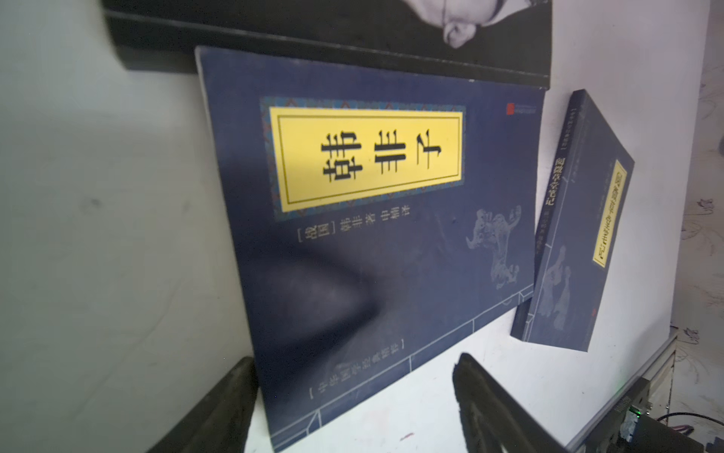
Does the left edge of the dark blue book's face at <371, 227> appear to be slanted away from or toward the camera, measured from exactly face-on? Toward.
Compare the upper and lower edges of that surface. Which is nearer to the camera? Upper.
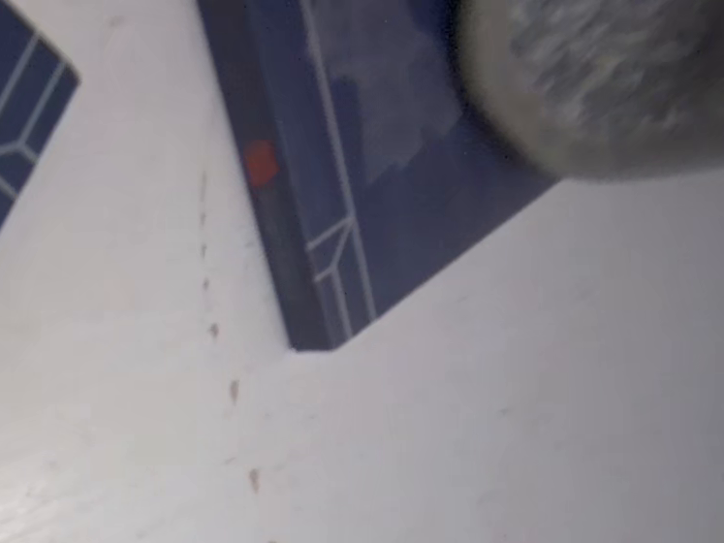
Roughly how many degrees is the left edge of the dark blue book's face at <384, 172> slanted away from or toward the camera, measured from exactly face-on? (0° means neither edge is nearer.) 49 degrees toward.
